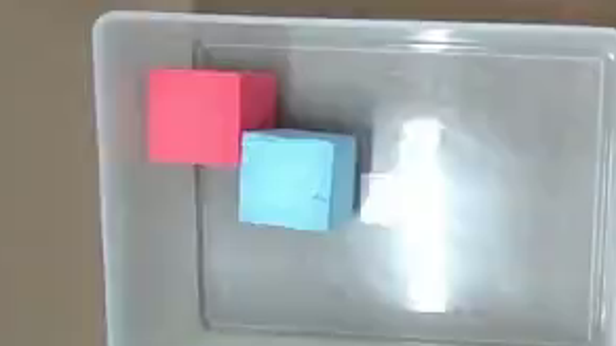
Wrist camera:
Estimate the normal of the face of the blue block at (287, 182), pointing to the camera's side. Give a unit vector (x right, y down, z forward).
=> [-0.32, 0.09, -0.94]
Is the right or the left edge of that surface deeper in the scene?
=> Left
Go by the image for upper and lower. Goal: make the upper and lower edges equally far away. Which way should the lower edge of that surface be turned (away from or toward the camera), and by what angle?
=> Turn it 6° toward the camera
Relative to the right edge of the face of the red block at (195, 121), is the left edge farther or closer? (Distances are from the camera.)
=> Farther
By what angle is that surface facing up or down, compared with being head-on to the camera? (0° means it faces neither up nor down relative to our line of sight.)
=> 4° down
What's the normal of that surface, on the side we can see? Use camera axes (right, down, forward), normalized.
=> [-0.33, 0.12, -0.94]
